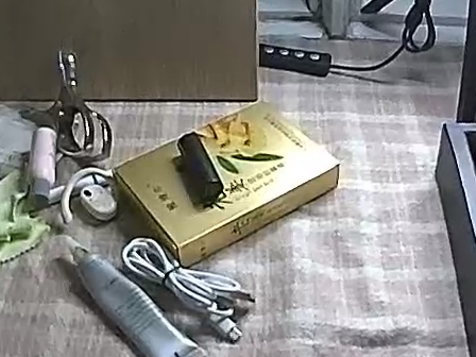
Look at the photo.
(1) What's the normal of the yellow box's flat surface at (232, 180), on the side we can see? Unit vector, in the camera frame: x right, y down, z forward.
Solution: (-0.03, -0.71, -0.70)
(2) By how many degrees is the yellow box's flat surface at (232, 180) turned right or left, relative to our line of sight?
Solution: Left by 3°.
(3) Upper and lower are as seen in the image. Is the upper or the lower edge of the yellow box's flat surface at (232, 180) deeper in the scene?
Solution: Upper.
